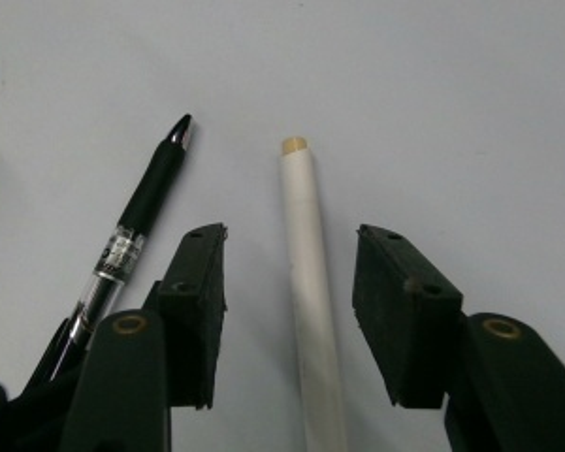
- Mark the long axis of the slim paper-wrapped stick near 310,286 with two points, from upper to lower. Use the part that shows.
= 294,137 and 327,451
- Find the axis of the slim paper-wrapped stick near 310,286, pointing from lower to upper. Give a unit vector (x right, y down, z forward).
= (-0.08, -0.92, 0.39)
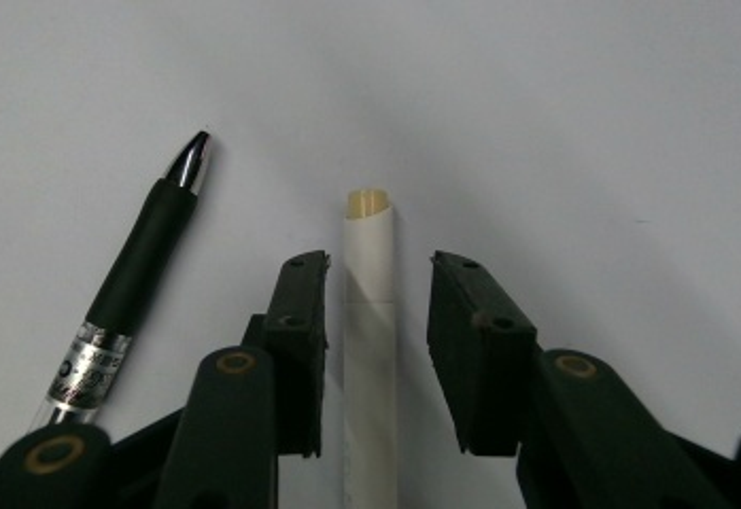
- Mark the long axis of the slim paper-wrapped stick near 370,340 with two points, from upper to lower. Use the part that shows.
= 369,189 and 370,508
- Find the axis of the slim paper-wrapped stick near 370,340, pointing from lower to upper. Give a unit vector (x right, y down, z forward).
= (0.00, -0.99, 0.14)
